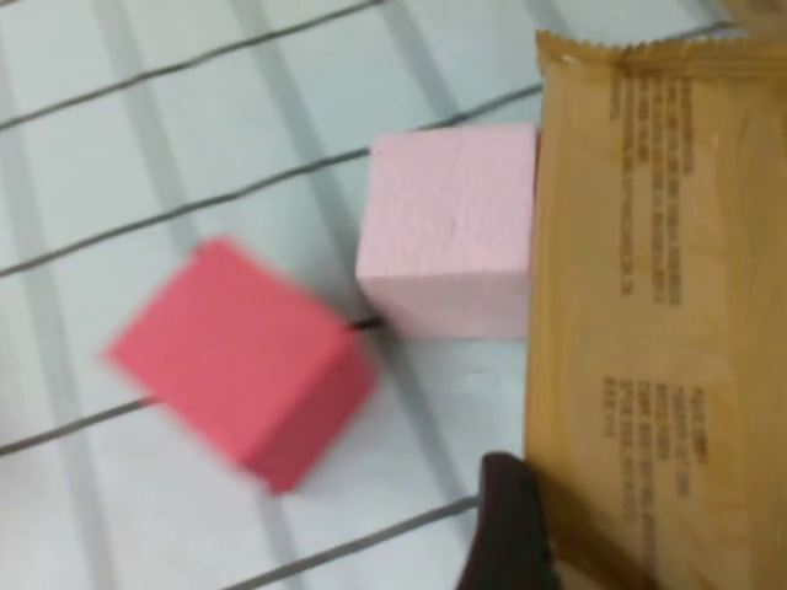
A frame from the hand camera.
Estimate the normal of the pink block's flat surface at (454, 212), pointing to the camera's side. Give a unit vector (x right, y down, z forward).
[-0.11, -0.42, -0.90]
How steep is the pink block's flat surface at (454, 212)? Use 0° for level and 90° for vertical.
3°
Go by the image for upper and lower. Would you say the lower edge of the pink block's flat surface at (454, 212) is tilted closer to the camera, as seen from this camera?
Yep
